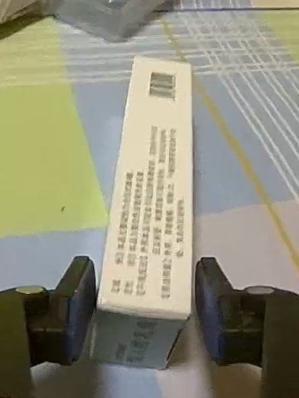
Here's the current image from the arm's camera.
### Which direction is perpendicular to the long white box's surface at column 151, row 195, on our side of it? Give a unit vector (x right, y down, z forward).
x=0.12, y=-0.67, z=-0.73

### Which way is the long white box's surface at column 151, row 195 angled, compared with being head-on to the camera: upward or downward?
Up

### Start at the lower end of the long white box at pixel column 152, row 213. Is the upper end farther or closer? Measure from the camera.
Farther

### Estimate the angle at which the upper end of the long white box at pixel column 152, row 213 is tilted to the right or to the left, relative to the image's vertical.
Right by 3 degrees

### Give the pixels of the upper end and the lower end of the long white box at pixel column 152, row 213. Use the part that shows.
column 161, row 58 and column 143, row 367

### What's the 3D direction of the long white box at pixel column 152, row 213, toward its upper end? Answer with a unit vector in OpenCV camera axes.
x=0.05, y=-0.75, z=0.66

